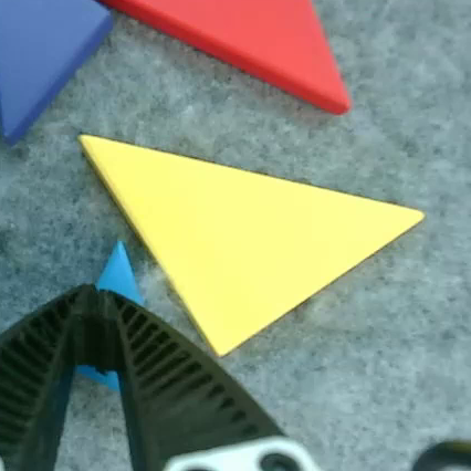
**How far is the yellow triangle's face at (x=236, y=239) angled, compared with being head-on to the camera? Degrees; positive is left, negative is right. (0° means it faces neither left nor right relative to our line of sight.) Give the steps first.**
Normal (right, down, forward): x=0.25, y=-0.10, z=-0.96
Result: -15

